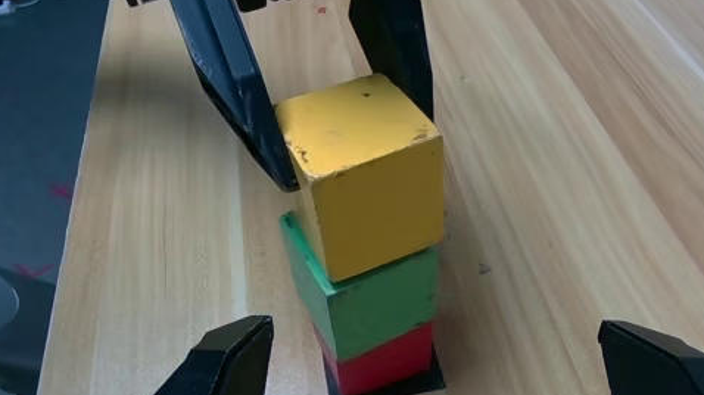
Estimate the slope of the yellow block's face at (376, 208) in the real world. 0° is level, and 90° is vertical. 80 degrees
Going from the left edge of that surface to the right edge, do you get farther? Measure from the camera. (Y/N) Y
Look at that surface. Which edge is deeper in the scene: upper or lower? the lower edge
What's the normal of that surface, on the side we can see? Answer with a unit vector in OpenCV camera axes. (0.36, 0.46, -0.81)
